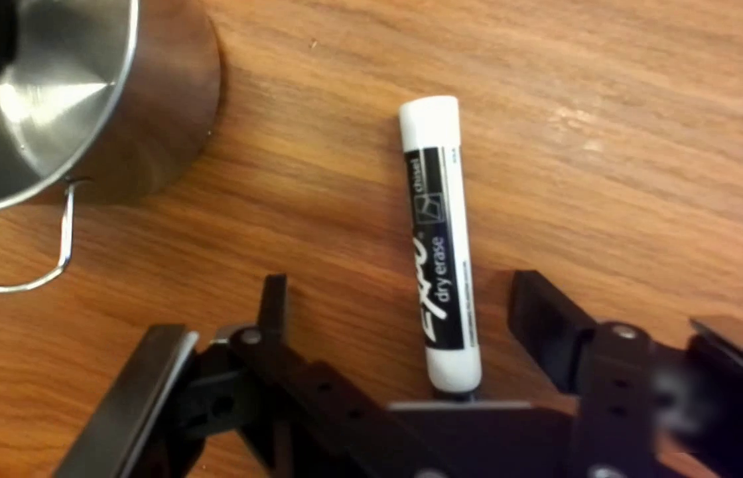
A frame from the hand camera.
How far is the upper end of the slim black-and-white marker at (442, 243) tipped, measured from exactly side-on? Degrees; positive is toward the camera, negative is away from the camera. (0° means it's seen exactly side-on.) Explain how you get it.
Ends: upper (431, 96); lower (453, 392)
Axis, lower to upper (right, down, forward): (-0.08, -0.99, -0.06)
Result: 5

